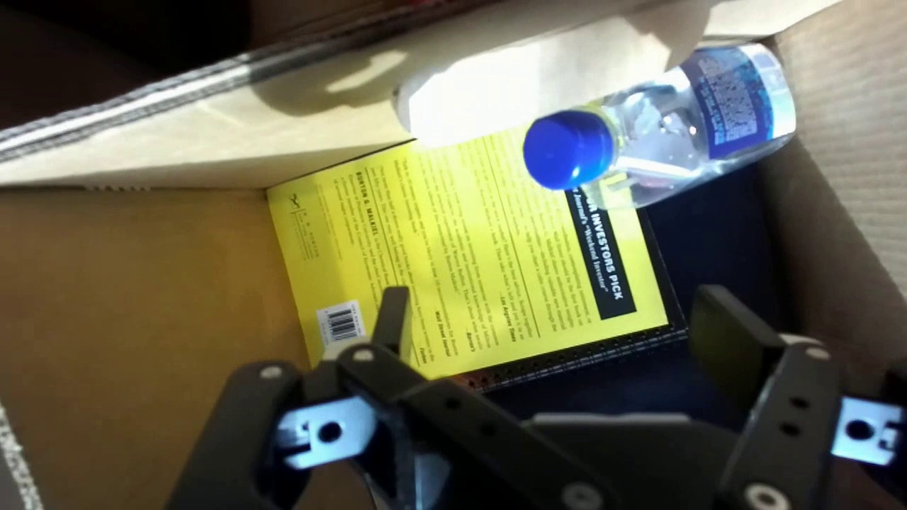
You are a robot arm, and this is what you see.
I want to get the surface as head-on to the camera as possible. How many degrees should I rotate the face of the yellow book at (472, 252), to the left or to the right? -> Turn it to the right by 7 degrees
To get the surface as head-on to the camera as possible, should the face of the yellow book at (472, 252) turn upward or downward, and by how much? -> Turn it upward by 1 degree
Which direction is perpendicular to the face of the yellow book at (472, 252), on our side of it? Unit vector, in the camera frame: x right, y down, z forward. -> [-0.17, 0.02, -0.99]
